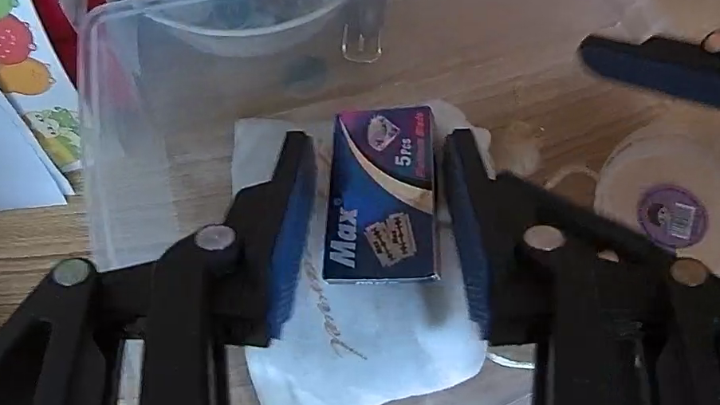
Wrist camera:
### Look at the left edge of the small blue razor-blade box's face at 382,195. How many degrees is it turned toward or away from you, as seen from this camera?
10° away

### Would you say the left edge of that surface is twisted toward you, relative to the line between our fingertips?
nope

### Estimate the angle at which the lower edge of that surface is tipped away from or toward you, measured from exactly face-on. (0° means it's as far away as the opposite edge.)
19° toward

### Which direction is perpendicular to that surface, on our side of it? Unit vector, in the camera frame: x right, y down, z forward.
(-0.21, -0.31, -0.93)

